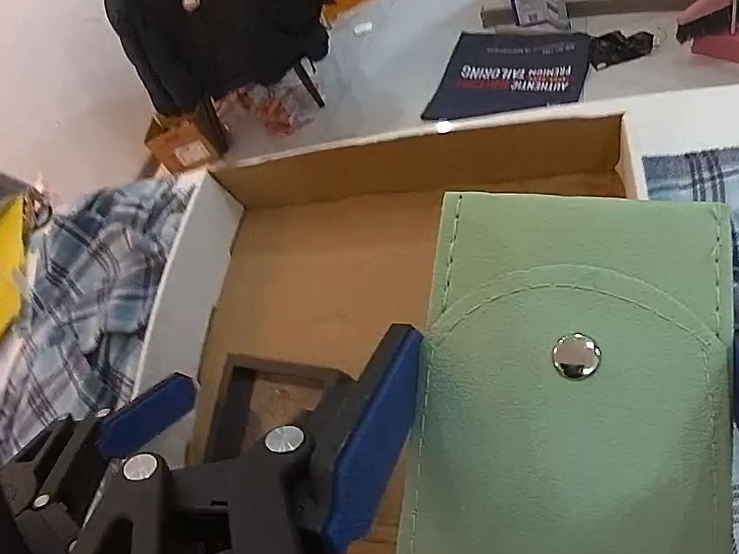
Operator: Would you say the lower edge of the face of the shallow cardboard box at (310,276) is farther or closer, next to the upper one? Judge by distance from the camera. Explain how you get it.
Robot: Normal (right, down, forward): (-0.43, -0.43, -0.80)
Result: closer
